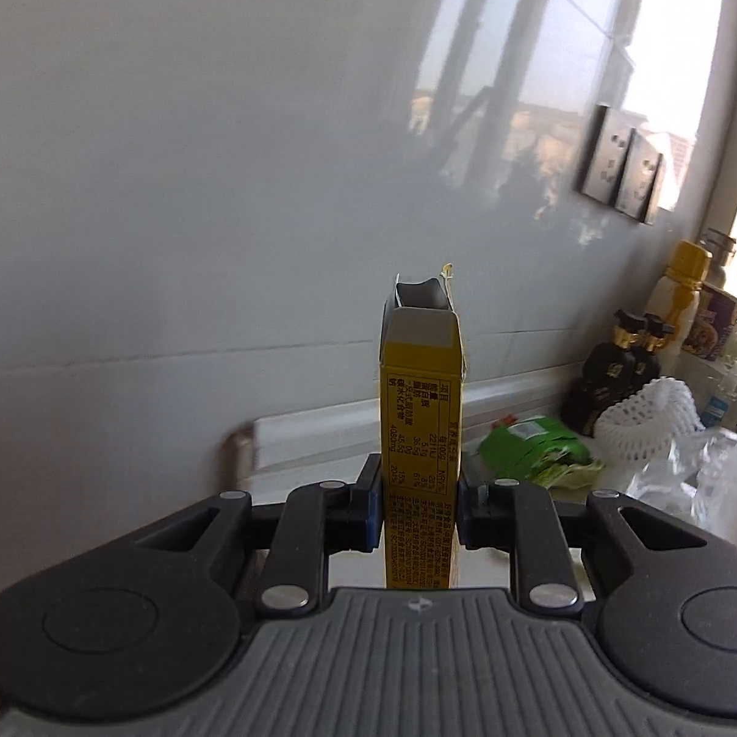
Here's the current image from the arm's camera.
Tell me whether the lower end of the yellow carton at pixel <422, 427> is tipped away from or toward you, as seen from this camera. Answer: away from me
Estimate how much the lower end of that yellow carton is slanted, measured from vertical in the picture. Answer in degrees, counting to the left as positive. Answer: 3
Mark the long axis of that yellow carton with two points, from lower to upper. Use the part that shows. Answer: <414, 590> and <429, 263>
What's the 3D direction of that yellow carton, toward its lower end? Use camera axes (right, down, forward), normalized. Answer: x=-0.03, y=0.99, z=0.14
